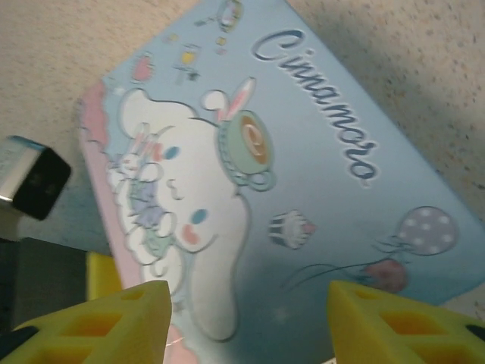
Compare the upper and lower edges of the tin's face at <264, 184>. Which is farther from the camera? Upper.
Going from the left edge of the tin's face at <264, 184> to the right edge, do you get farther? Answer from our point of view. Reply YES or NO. NO
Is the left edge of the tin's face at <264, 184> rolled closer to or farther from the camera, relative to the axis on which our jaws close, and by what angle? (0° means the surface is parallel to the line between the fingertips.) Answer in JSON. {"direction": "farther", "degrees": 20}
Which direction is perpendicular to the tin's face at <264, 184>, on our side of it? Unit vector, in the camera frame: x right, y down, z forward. [-0.36, -0.25, -0.90]
